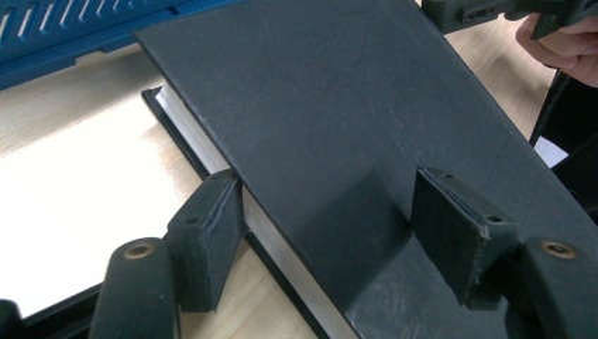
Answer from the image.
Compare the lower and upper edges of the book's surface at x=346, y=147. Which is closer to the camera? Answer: The lower edge
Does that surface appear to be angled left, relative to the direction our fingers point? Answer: No
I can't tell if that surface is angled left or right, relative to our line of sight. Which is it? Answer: Right
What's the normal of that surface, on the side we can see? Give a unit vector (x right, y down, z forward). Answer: x=0.35, y=-0.34, z=-0.87
